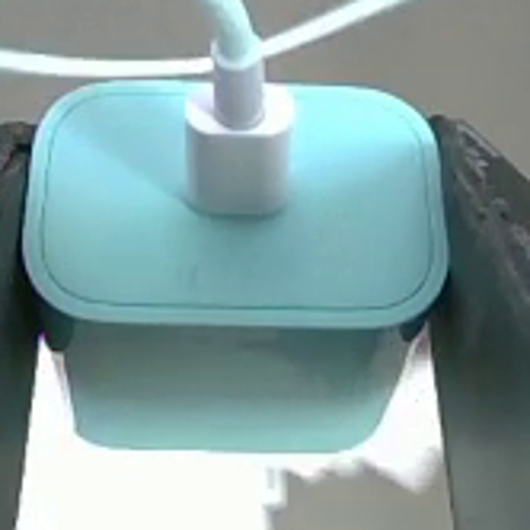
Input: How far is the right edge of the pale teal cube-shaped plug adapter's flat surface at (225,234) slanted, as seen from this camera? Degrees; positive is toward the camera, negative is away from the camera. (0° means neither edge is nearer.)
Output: -1
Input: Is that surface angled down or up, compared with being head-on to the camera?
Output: Up.
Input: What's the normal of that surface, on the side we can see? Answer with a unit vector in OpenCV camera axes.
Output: [0.04, -0.37, -0.93]
